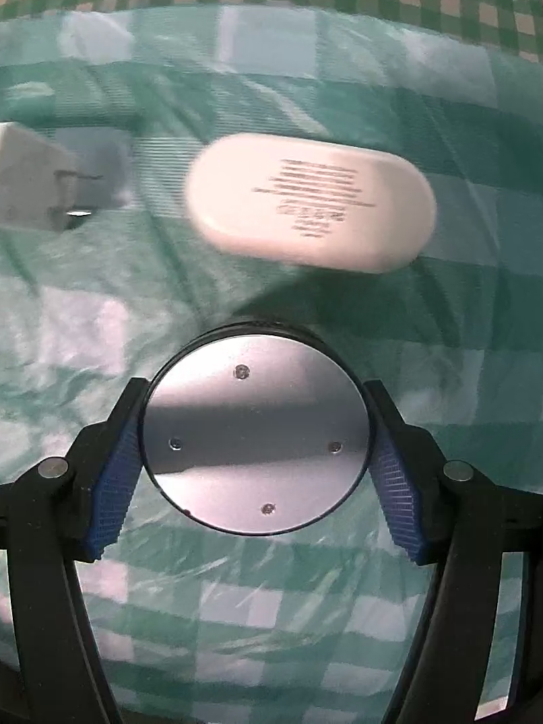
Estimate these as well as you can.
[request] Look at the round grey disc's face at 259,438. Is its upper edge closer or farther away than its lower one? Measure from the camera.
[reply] closer
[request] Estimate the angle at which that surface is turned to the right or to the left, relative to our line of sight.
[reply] 0 deg
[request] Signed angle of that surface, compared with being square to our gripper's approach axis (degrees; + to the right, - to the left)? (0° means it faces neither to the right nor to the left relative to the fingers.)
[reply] -1
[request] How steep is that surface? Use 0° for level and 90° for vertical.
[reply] 5 deg
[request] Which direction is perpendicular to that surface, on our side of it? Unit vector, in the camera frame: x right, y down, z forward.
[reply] (0.02, 0.17, -0.99)
